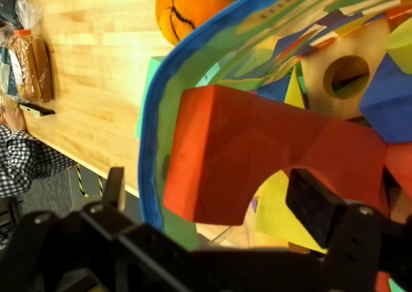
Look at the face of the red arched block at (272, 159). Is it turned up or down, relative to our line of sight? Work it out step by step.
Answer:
Normal (right, down, forward): [0.55, 0.09, -0.83]
Result: down
